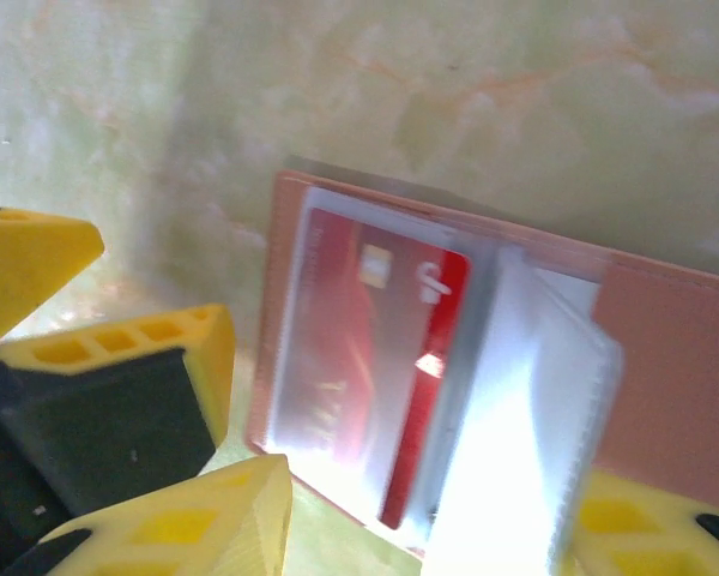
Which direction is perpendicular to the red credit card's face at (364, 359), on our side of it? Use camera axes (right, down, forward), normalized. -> (-0.58, 0.13, -0.80)
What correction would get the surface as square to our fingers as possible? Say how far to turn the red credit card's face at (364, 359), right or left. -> Turn it right by 33°
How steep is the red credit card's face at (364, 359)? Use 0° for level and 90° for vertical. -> 1°
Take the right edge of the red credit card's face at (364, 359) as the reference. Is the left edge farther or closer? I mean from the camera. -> Farther
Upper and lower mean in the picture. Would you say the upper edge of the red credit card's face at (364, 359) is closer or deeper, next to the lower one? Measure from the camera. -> Closer
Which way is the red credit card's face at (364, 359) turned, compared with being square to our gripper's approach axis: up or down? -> Up
